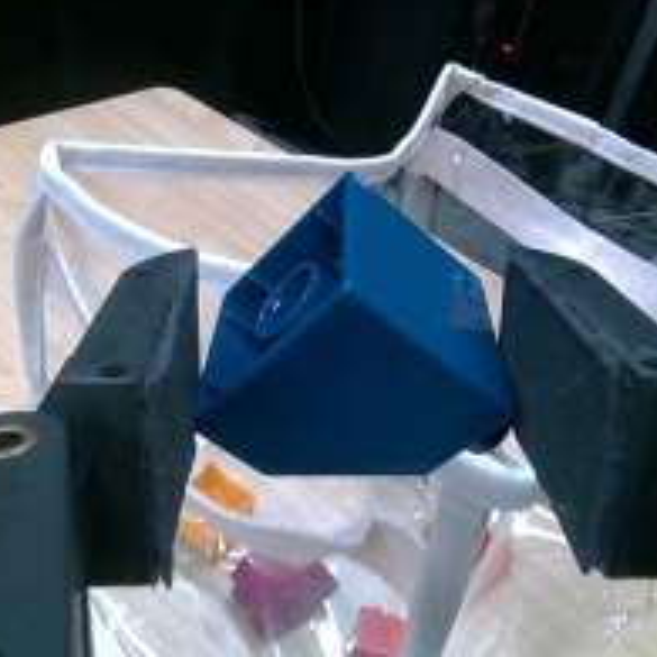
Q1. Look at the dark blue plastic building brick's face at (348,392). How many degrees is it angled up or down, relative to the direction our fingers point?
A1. 11° down

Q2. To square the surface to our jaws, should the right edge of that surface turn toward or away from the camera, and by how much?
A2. turn it 3° away from the camera

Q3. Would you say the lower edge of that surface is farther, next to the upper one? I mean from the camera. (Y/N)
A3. Y

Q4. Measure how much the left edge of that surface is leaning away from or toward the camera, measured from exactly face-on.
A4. 1° toward

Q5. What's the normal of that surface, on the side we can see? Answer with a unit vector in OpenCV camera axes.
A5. (0.00, 0.57, -0.82)

